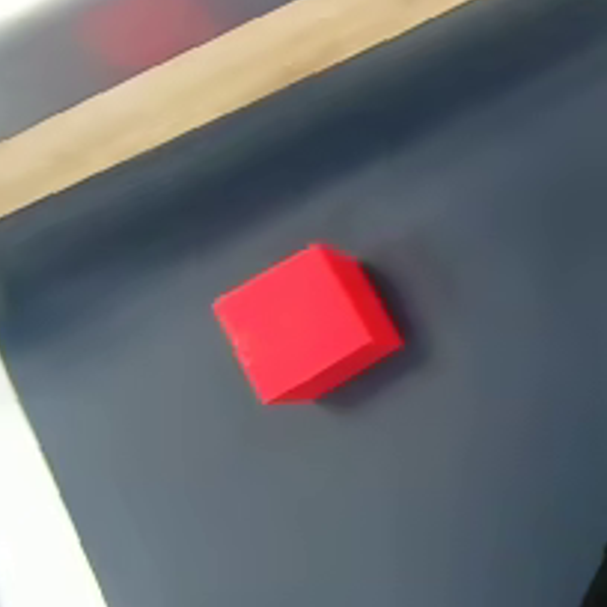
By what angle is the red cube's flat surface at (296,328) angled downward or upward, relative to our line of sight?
5° up.

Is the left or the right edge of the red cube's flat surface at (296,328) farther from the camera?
Left.

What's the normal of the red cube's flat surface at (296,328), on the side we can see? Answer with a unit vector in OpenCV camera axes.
[-0.38, -0.12, -0.92]

